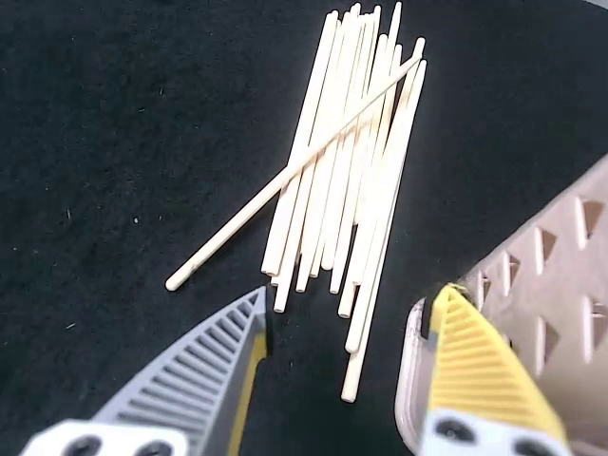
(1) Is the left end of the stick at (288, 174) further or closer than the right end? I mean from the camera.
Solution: closer
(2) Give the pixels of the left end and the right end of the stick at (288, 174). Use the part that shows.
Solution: (165, 287) and (416, 56)
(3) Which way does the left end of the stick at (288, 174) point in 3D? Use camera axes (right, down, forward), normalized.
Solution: (-0.65, 0.66, -0.38)
